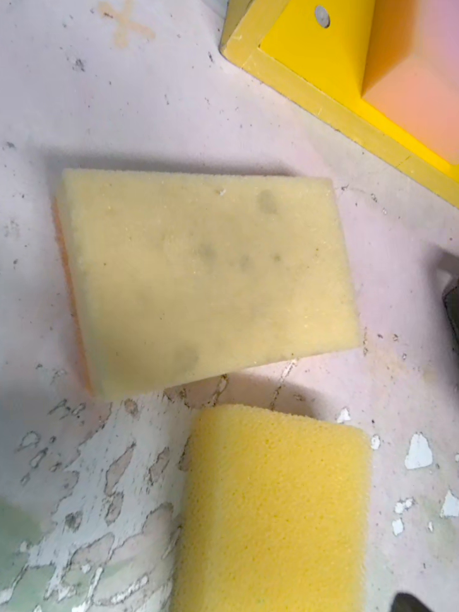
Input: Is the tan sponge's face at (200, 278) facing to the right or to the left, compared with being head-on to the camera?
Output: right
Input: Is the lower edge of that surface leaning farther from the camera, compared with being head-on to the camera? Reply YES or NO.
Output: NO
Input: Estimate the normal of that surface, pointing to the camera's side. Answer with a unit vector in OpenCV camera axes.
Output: [0.50, -0.21, -0.84]
